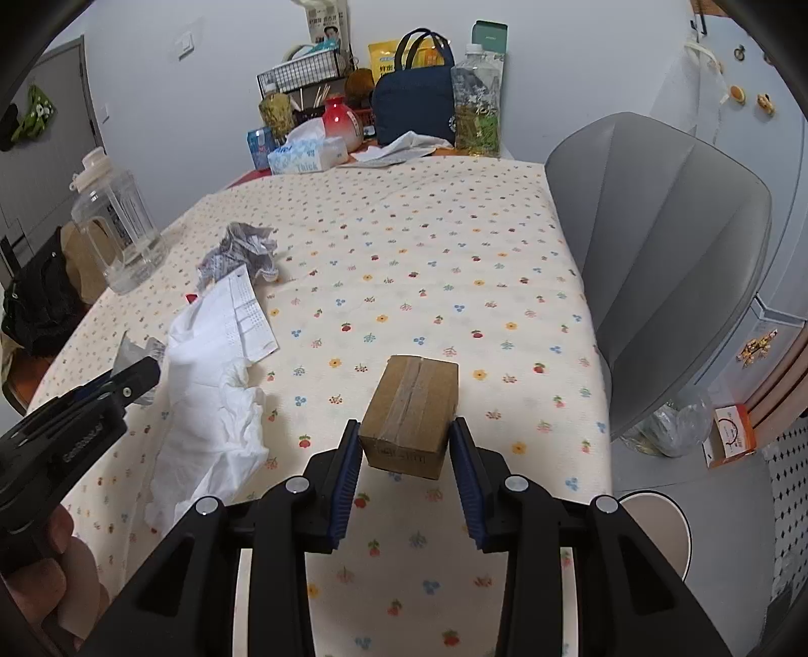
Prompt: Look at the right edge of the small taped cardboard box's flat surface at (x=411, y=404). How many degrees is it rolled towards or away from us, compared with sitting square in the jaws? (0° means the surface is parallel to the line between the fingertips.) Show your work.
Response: Normal (right, down, forward): x=-0.09, y=-0.74, z=-0.67
Line between the fingertips: x=1.00, y=0.00, z=0.00
Result: Towards us by 5 degrees.

